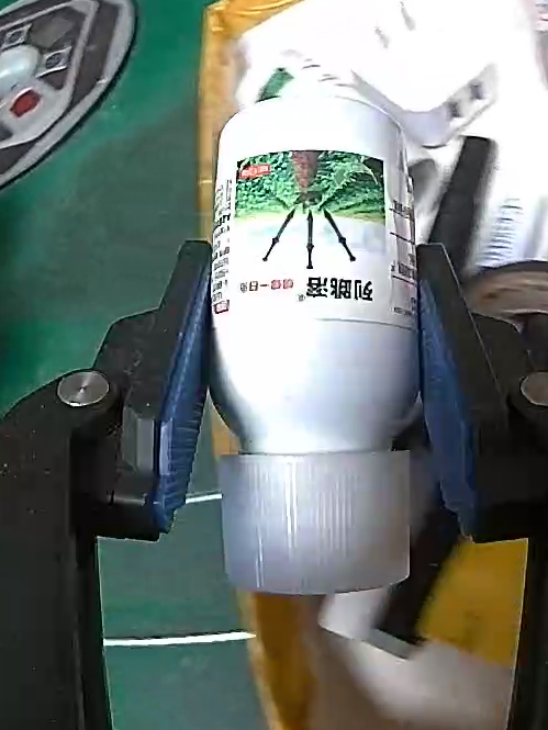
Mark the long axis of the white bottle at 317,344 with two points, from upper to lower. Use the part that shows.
325,90 and 308,593

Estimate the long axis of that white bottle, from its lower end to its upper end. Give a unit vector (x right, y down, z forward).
x=0.05, y=-1.00, z=0.06

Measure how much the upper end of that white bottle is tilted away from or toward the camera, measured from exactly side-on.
away by 6 deg

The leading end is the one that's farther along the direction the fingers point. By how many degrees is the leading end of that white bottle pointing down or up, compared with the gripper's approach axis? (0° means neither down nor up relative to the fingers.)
up by 49 deg

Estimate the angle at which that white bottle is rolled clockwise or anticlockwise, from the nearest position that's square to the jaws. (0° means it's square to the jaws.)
clockwise by 3 deg

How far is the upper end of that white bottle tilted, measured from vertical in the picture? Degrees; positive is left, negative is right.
-2

